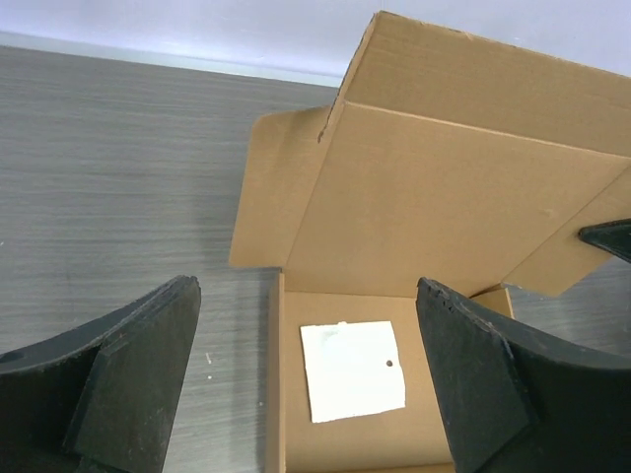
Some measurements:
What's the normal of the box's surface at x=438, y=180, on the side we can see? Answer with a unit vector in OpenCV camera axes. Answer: x=0.06, y=0.81, z=-0.59
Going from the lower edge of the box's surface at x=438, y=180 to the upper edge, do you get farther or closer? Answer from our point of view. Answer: Closer.
